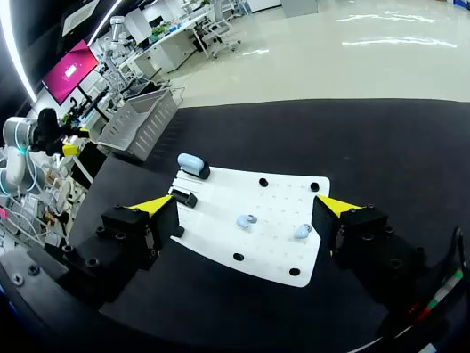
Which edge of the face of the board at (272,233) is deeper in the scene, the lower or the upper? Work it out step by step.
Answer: Normal (right, down, forward): x=-0.42, y=-0.47, z=-0.77
Result: upper
